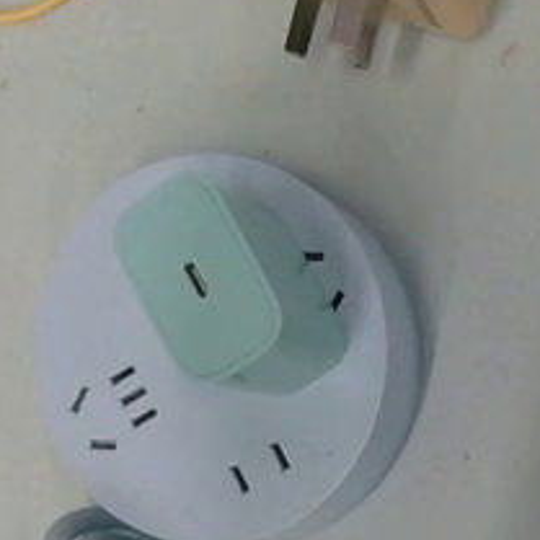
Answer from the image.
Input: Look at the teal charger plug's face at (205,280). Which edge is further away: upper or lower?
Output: Upper
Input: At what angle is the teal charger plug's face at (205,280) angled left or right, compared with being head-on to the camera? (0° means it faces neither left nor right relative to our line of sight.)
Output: Left by 27 degrees
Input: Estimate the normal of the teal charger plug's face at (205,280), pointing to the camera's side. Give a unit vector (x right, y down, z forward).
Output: x=-0.39, y=-0.17, z=-0.91
